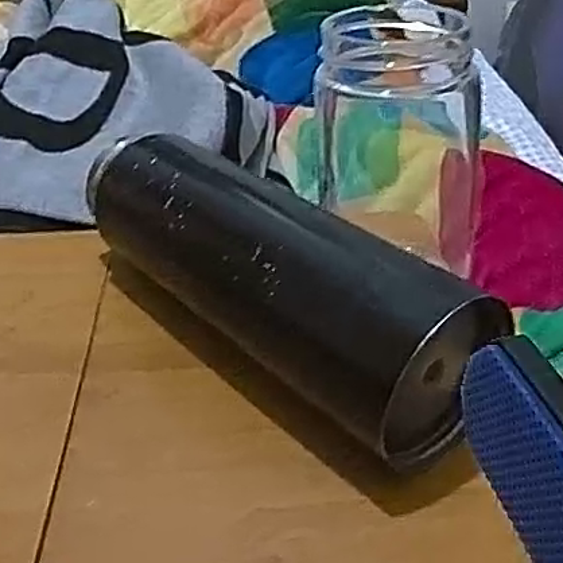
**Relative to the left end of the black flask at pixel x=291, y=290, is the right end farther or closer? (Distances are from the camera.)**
closer

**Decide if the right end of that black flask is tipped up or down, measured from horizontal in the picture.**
down

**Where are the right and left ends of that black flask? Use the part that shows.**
x=482, y=415 and x=99, y=161

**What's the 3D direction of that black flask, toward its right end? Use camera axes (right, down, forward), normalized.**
(0.63, 0.42, -0.65)

